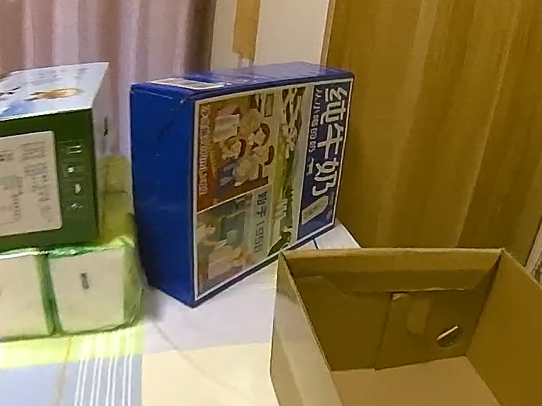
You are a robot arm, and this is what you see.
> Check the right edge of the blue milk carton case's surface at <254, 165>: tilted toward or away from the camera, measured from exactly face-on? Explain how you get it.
Normal (right, down, forward): [0.78, 0.28, -0.56]
Result: Away
